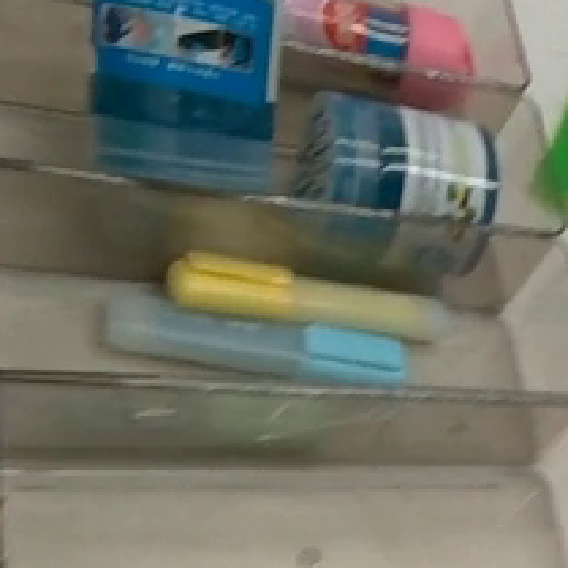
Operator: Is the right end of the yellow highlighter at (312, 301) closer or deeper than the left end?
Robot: deeper
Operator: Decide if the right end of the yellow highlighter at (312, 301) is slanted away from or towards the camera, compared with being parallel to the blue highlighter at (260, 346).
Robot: away from the camera
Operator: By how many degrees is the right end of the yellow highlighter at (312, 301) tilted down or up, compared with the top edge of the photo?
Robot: down by 9°
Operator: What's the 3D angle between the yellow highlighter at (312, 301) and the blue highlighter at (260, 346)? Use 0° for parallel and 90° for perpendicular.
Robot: 16°
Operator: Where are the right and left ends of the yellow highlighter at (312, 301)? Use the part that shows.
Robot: (449, 324) and (167, 277)
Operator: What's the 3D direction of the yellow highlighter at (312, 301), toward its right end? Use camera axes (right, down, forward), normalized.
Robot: x=0.93, y=0.14, z=0.35
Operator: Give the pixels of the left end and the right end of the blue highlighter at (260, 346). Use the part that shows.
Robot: (104, 322) and (406, 369)
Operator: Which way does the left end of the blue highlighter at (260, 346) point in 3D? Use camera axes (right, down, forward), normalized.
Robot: x=-0.99, y=-0.15, z=-0.07
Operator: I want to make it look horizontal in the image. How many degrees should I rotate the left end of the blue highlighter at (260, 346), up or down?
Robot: turn it down by 9°
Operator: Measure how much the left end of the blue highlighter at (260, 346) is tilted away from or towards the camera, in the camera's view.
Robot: towards the camera by 3°
